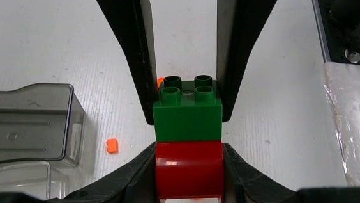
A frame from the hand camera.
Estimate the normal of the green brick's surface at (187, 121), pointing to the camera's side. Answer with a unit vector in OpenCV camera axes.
(-0.06, 0.42, -0.91)
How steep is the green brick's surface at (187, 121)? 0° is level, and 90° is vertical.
49 degrees.
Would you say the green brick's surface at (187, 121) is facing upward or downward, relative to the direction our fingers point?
Upward.
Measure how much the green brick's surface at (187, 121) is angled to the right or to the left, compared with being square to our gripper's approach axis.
To the right by 1 degree.
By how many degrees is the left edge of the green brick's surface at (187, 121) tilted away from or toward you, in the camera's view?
Away from me by 2 degrees.
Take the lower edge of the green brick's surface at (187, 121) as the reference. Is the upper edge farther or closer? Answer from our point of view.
Closer.
